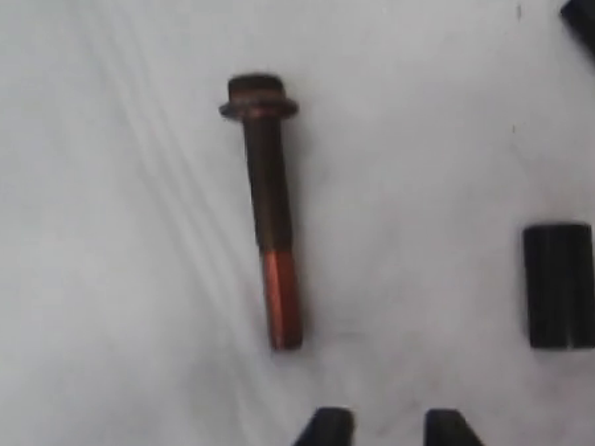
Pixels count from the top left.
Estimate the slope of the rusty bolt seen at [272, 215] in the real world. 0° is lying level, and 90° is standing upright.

4 degrees

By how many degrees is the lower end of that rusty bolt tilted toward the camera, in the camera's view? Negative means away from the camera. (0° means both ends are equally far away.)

6

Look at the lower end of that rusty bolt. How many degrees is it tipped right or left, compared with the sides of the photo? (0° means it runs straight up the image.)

Right by 7 degrees

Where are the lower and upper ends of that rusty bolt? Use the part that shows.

[288, 350] and [254, 73]

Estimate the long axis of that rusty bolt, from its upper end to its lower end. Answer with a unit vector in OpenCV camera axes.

[0.11, 0.99, -0.09]

